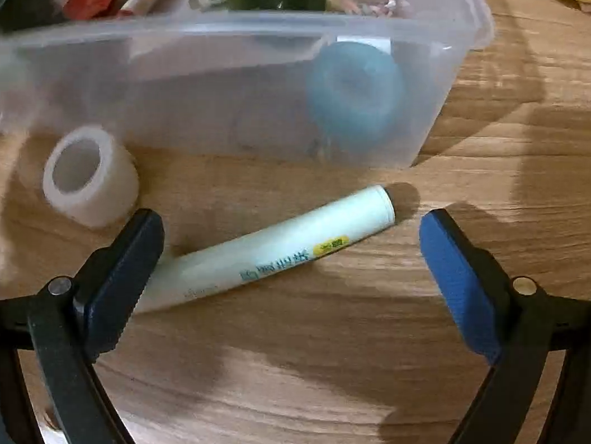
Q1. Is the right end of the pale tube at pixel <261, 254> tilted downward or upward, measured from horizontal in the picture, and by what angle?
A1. 20 deg upward

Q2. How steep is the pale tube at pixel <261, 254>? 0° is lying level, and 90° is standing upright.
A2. 0 deg

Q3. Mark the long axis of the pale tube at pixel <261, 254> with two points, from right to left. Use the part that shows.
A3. <390, 201> and <129, 295>

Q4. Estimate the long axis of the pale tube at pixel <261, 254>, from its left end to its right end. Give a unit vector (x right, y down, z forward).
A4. x=0.93, y=-0.37, z=0.02

